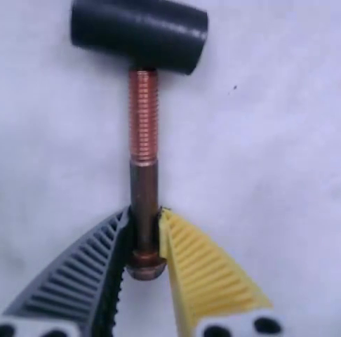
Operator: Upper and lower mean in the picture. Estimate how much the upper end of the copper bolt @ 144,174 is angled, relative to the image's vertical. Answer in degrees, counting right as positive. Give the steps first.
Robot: Ends: upper 141,69; lower 146,279
Result: -1
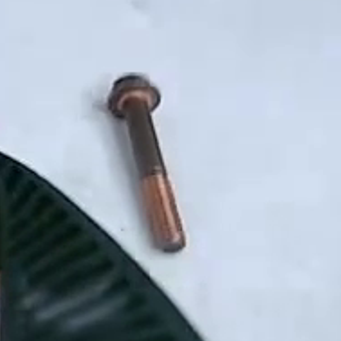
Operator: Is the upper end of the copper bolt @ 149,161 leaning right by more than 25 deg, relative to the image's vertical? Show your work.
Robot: Ends: upper 126,75; lower 173,252
Result: No
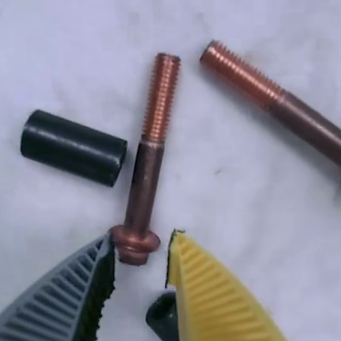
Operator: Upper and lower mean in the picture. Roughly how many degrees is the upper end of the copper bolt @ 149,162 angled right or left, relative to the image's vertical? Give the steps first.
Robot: Ends: upper 169,54; lower 129,264
Result: Right by 11 deg
